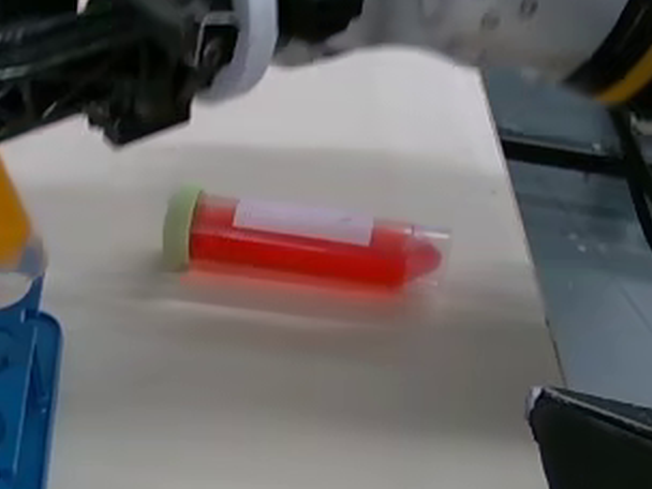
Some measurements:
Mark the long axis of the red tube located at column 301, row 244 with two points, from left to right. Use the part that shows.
column 165, row 223 and column 441, row 266

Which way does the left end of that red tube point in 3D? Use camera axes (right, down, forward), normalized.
[-0.98, -0.16, 0.06]

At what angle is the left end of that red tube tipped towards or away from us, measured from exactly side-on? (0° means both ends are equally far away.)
Away from us by 5°.

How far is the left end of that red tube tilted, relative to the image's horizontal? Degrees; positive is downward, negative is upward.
-9

